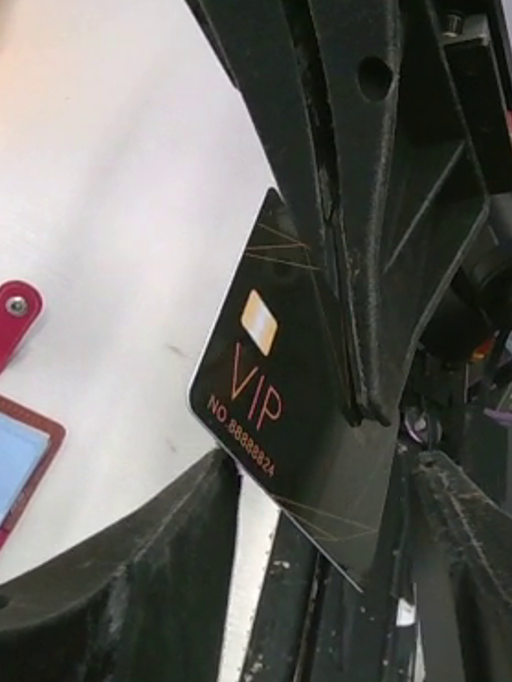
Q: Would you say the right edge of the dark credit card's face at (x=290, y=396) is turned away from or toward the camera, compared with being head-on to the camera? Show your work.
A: Normal (right, down, forward): (0.84, -0.10, -0.54)
Result: away
